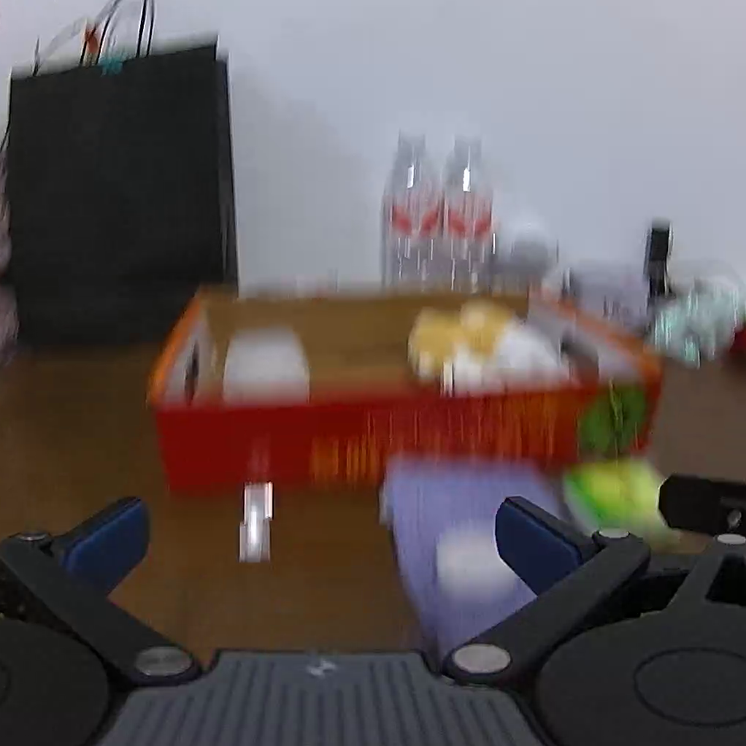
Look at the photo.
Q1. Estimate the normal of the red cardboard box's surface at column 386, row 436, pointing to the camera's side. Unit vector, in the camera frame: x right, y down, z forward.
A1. [0.16, 0.42, -0.89]

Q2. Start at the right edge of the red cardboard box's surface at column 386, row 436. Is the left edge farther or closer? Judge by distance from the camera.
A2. closer

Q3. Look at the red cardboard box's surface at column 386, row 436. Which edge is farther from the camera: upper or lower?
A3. lower

